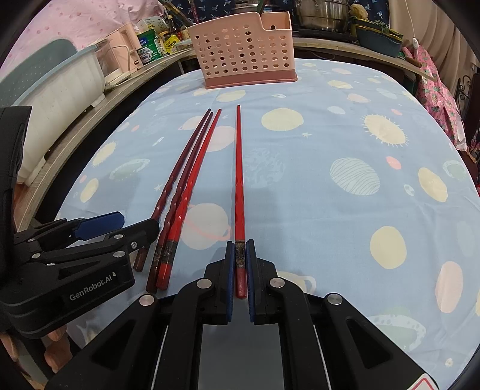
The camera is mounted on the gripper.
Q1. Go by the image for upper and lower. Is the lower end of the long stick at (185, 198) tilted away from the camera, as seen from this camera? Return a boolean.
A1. false

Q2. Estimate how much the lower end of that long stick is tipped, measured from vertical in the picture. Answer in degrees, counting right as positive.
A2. -18

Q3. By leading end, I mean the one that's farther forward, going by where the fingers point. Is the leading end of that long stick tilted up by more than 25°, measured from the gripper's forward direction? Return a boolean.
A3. true

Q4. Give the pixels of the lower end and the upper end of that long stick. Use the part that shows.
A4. (160, 289) and (220, 109)

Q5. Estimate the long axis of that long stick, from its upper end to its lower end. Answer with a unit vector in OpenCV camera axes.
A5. [-0.12, 0.81, -0.58]

